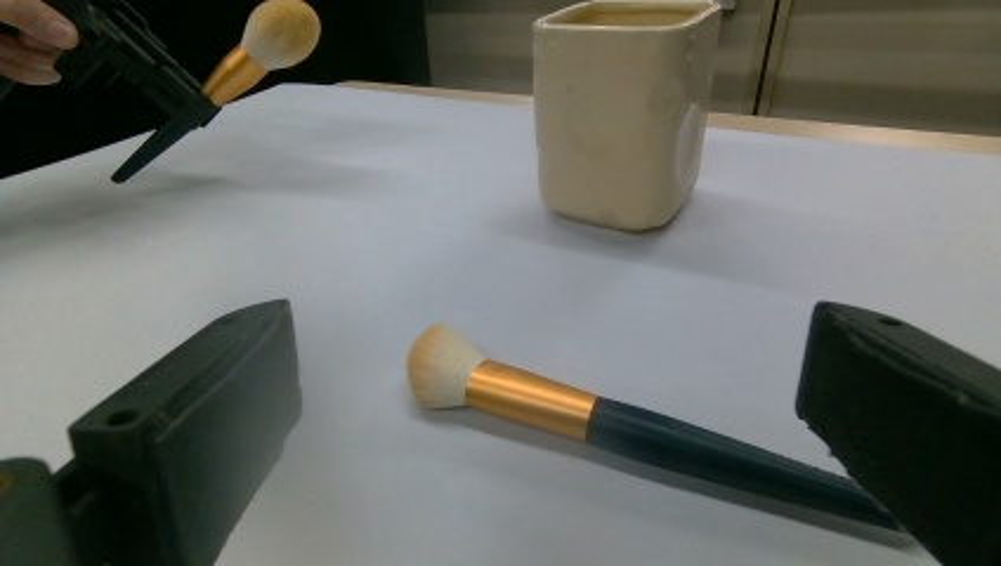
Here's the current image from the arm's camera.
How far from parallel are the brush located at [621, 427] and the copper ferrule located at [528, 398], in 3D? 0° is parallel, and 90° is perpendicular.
0°
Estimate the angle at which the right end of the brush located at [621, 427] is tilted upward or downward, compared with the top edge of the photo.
downward by 18°
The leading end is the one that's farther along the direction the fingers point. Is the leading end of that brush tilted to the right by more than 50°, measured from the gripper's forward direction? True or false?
false
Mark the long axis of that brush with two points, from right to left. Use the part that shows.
[900, 515] and [406, 360]
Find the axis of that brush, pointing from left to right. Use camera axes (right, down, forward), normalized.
(0.91, 0.22, -0.35)
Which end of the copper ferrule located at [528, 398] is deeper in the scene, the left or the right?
the left end
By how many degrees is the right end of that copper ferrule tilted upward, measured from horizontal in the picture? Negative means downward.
-17
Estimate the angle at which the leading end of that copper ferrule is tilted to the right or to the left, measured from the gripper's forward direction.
to the left by 66°
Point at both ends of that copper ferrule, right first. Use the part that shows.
[591, 417] and [468, 379]
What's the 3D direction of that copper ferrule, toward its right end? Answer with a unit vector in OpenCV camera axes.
(0.91, 0.21, -0.35)
